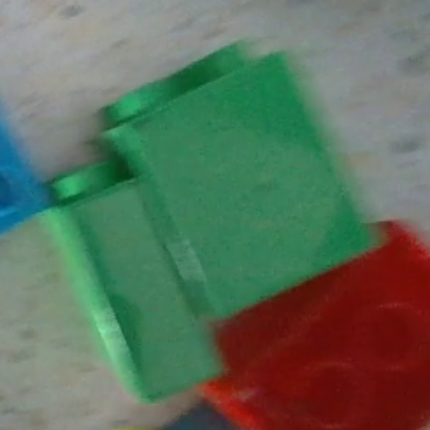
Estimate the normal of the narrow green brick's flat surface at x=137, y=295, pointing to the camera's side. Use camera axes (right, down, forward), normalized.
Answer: (0.34, 0.05, -0.94)
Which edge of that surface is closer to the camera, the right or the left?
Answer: The left edge.
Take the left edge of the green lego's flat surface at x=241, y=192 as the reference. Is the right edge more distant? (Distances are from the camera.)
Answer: Yes.
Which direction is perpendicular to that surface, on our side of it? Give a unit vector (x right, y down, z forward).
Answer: (0.36, 0.03, -0.93)
